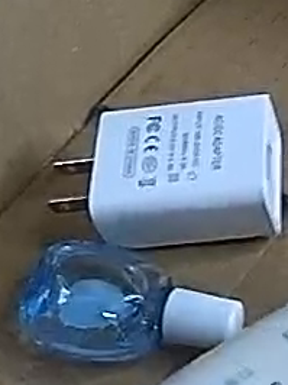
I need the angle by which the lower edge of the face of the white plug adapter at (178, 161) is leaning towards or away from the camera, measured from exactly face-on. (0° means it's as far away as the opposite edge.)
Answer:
towards by 36 deg
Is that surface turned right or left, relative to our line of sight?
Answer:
left
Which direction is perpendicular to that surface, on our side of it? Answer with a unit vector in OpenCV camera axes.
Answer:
(-0.28, -0.55, -0.79)
